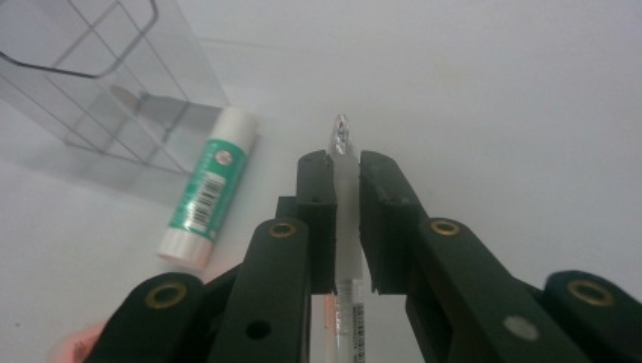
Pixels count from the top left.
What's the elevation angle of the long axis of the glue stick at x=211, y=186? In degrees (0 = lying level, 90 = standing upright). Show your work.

Ends: upper x=243, y=111; lower x=178, y=266
Axis, lower to upper (right, down, forward): x=0.21, y=-0.86, z=0.46
Up: x=-0.13, y=-0.50, z=-0.85
Result: 1 deg

